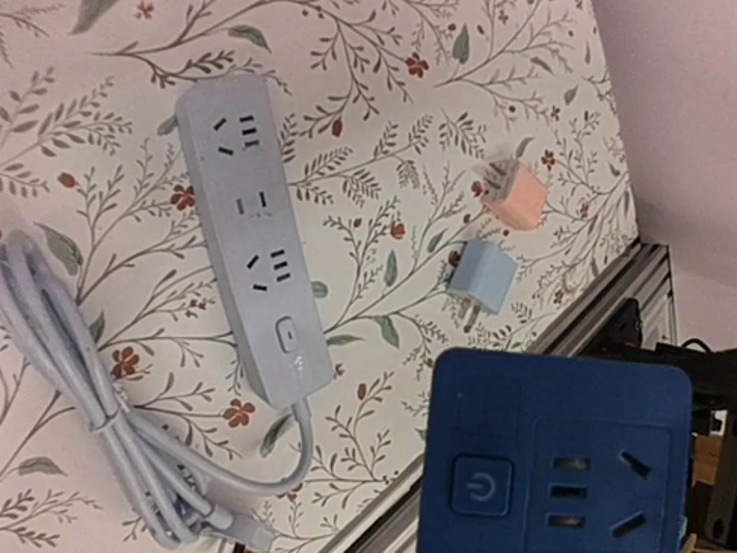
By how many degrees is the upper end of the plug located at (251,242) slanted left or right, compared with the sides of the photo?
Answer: 13° left
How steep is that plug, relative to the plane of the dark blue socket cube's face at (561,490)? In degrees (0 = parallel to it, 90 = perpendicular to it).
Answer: 32°
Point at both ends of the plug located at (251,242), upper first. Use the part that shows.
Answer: (219,77) and (295,404)
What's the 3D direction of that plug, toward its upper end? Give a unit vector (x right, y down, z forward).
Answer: (-0.20, -0.95, -0.23)
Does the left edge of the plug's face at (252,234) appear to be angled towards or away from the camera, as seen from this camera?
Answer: Towards
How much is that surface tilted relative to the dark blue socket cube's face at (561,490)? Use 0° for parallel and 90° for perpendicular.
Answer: 50°
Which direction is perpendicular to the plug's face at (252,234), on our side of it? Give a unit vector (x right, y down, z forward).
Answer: (0.55, 0.08, -0.83)
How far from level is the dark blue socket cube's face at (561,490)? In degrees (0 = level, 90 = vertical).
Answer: 51°
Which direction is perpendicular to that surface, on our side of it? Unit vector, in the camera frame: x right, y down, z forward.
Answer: (-0.19, -0.30, -0.93)
